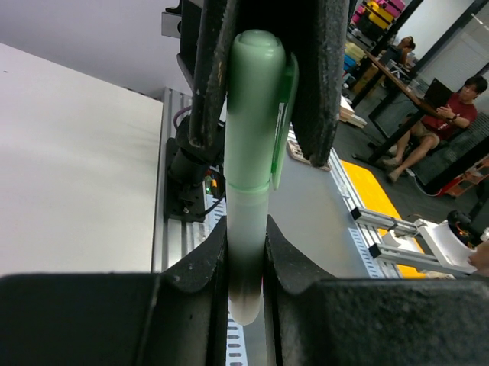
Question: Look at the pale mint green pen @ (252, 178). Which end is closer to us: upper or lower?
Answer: upper

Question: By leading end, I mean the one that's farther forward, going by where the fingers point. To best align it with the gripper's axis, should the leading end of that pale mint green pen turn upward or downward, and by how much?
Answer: turn it down by 73 degrees

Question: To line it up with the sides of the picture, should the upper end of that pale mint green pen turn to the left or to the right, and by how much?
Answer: turn it left by 5 degrees

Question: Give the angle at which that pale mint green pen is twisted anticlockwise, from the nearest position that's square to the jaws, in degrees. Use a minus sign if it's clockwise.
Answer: -4

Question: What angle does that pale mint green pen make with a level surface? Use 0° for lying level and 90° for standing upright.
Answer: 64 degrees

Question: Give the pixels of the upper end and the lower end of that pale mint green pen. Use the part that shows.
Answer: (265, 31) and (240, 324)

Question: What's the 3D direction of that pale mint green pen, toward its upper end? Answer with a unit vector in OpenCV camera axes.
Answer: [0.06, -0.83, -0.55]

